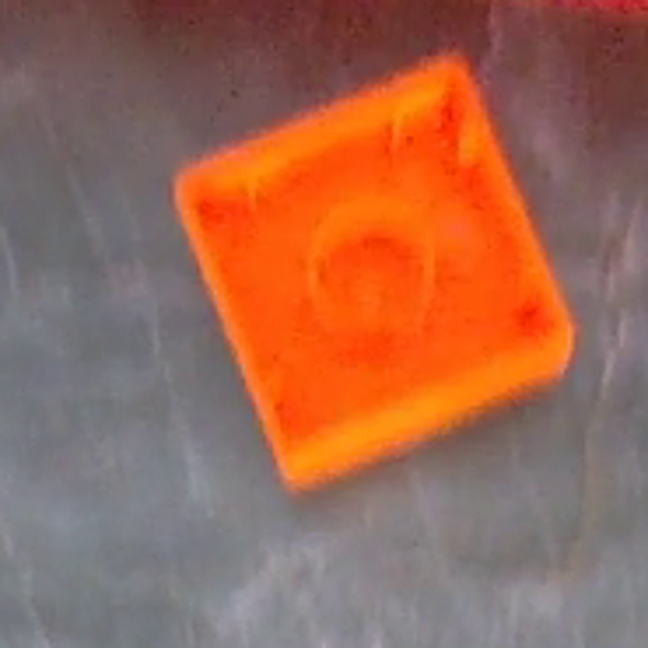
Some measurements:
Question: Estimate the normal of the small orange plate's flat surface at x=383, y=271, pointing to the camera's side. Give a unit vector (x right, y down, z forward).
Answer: [-0.13, -0.31, -0.94]

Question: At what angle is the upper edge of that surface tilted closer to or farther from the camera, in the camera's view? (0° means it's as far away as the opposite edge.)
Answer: 20 degrees farther

